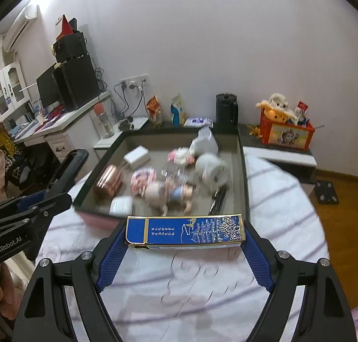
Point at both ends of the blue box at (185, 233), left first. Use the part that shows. (124, 230) and (245, 230)
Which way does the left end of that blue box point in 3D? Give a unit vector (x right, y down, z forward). x=-1.00, y=0.01, z=0.05
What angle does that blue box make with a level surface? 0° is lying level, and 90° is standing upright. 5°
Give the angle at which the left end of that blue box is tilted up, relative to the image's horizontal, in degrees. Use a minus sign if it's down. 0
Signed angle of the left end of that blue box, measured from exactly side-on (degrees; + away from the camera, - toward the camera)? 1
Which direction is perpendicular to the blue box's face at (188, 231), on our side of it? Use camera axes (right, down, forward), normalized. x=-0.05, y=-0.59, z=-0.81
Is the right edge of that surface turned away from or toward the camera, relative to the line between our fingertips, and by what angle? 2° toward
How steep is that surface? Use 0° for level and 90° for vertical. 11°
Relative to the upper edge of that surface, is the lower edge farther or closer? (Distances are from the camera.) closer
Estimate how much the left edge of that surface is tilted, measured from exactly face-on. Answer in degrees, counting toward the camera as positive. 0
